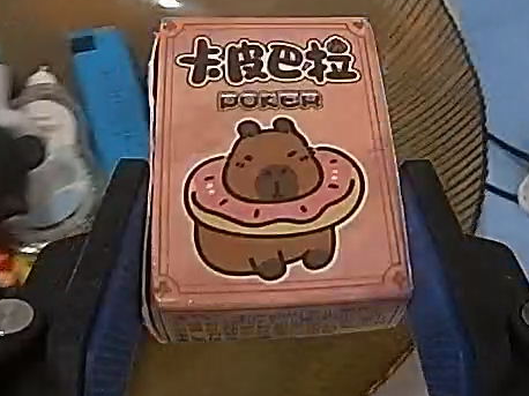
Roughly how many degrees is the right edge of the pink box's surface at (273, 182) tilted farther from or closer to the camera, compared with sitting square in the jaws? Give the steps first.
Normal (right, down, forward): (0.02, -0.44, -0.90)
Line between the fingertips: (1.00, 0.00, 0.00)
Result: farther by 1°
